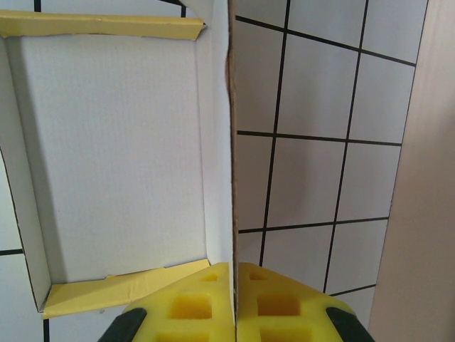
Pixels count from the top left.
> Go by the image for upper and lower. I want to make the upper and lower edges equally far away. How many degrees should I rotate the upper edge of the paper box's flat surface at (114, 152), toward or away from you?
turn it away from me by 7°
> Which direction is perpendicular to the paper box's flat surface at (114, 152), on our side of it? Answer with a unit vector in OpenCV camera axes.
(0.41, 0.17, -0.90)
